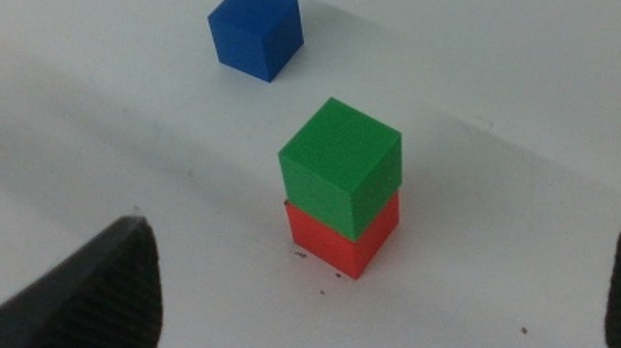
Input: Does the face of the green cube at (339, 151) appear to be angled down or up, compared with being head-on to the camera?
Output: Up
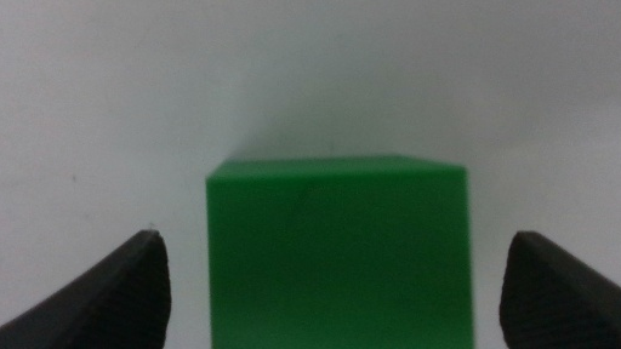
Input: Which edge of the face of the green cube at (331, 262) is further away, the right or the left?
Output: Right
